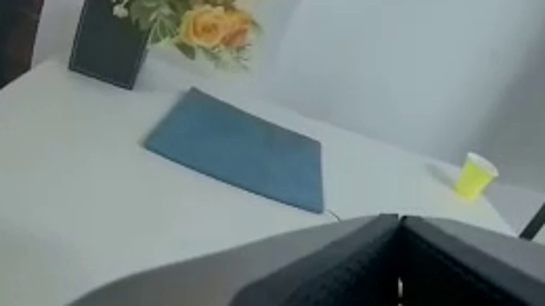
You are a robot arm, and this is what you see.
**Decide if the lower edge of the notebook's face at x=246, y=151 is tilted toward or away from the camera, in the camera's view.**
Toward

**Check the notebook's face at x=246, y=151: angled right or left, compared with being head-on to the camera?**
Right

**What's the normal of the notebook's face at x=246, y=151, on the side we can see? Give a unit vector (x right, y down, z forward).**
[0.36, -0.73, -0.58]

